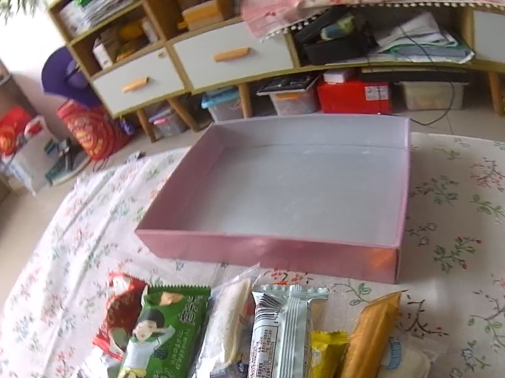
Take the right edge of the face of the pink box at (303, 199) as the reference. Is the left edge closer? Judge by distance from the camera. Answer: No
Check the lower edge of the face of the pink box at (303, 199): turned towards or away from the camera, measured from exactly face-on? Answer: Towards
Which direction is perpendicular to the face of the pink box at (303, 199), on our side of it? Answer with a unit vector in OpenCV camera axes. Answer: (-0.31, -0.73, -0.60)
